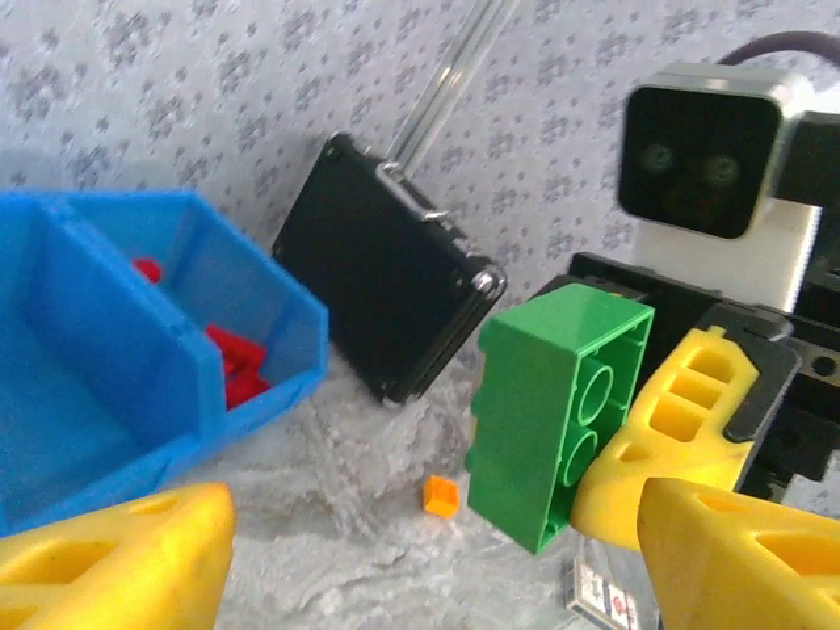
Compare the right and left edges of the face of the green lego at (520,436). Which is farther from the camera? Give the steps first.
Normal (right, down, forward): (-0.67, 0.31, -0.68)
Result: left
